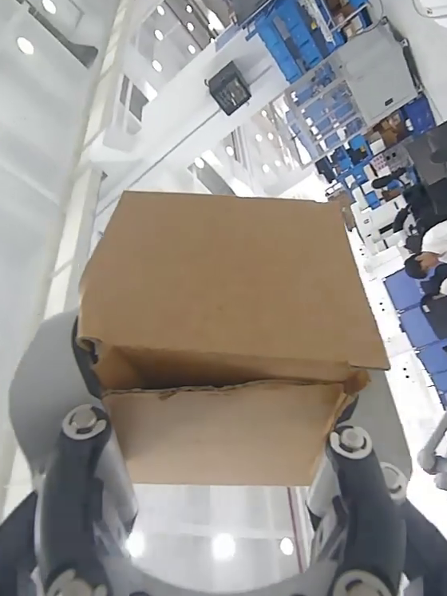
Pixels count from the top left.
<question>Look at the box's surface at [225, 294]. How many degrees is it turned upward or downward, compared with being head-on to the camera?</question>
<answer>Upward by 47 deg</answer>
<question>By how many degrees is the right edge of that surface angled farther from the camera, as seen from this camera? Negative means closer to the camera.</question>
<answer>5</answer>
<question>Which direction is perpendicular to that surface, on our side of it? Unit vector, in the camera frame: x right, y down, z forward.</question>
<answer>[0.06, -0.72, -0.69]</answer>
